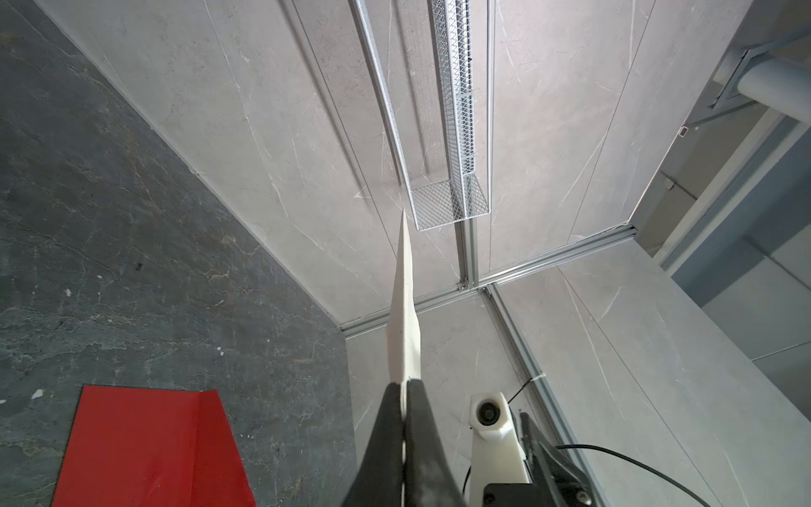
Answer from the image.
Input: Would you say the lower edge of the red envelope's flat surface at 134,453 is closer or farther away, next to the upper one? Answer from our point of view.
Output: Closer
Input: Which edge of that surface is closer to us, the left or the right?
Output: Left
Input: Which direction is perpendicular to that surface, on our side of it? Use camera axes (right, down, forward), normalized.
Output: (0.95, -0.32, -0.02)
